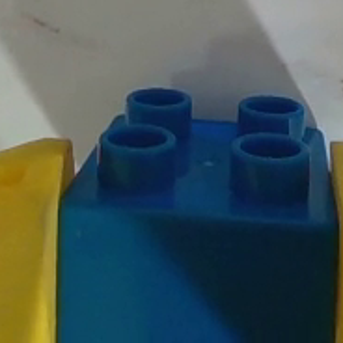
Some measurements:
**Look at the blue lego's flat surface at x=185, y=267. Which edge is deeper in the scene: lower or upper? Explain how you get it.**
Normal (right, down, forward): x=-0.13, y=0.32, z=-0.94
Result: Lower.

